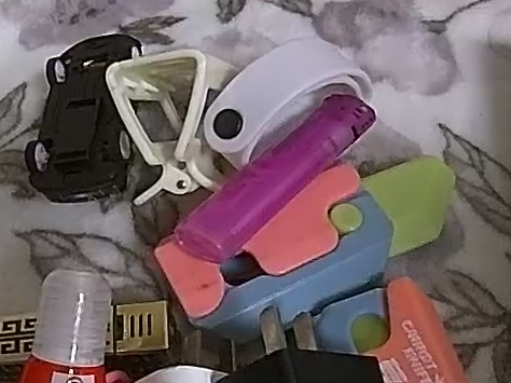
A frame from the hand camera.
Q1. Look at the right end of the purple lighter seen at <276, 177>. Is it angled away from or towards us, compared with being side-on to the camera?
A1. away from us

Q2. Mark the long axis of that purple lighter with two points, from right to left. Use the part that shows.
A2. <362, 97> and <190, 258>

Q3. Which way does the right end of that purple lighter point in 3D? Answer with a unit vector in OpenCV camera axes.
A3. (0.62, -0.59, 0.51)

